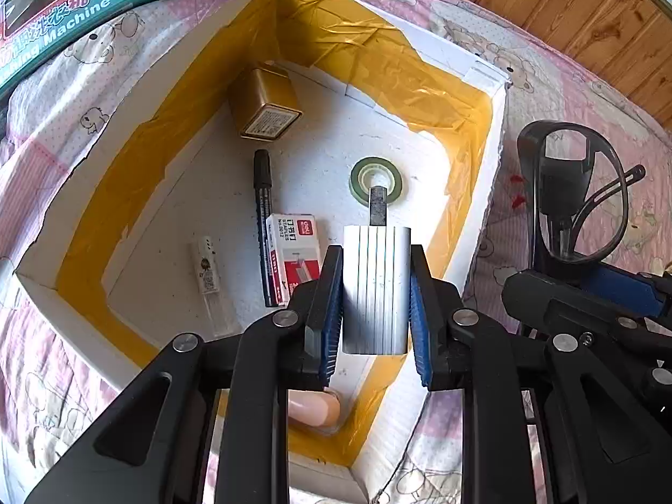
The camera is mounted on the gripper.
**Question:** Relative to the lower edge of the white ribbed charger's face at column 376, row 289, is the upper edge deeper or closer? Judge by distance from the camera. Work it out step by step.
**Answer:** Normal (right, down, forward): [-0.14, 0.08, -0.99]
Result: Closer.

